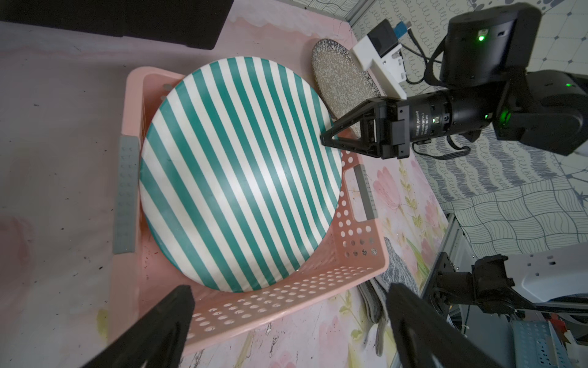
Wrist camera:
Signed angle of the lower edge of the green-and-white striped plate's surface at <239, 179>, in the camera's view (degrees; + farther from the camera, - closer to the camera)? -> 2
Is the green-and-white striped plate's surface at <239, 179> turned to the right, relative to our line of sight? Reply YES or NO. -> YES
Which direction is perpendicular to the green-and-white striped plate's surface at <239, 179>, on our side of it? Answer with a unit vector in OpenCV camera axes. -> (0.57, 0.05, -0.82)
